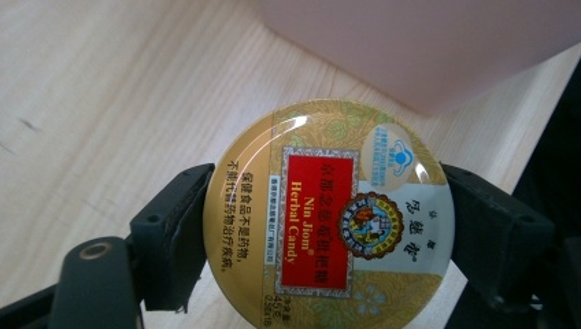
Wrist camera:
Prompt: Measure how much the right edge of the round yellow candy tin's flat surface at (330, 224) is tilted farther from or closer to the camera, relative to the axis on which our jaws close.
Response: Closer to the camera by 1 degree.

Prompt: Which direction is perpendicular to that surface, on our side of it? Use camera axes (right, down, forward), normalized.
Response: x=-0.02, y=-0.05, z=-1.00

